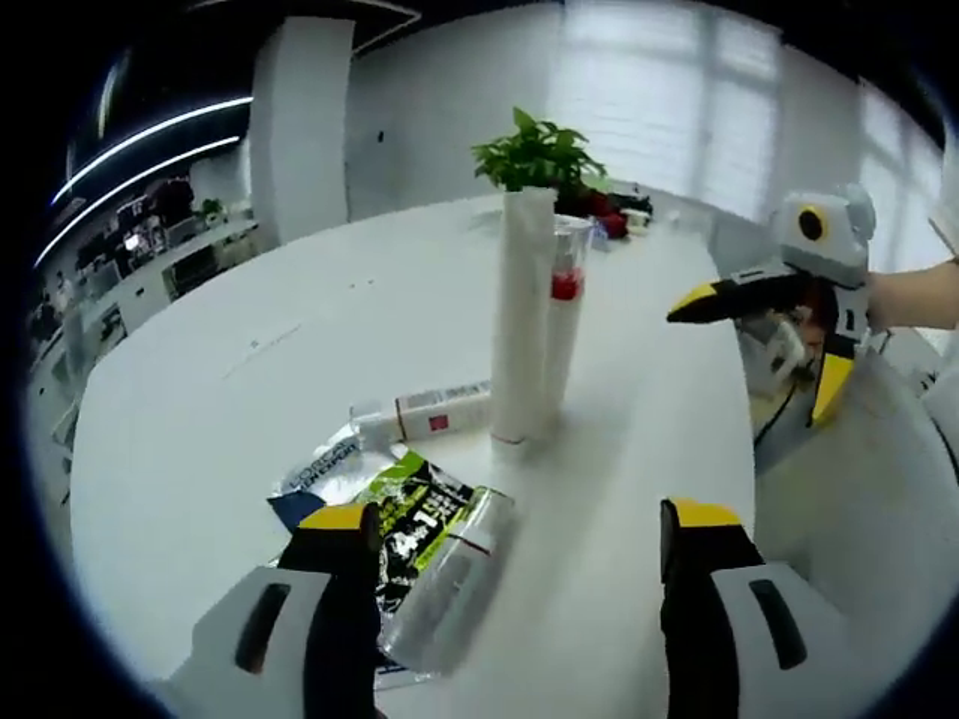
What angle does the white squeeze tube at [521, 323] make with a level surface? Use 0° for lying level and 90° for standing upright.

88 degrees

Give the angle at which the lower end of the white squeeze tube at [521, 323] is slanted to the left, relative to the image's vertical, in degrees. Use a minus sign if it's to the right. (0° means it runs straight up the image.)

4

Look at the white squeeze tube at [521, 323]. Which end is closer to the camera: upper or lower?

upper

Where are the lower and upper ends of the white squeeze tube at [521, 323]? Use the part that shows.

[512, 459] and [529, 188]

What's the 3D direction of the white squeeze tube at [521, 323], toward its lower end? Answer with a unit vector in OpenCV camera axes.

(0.02, 0.81, 0.59)

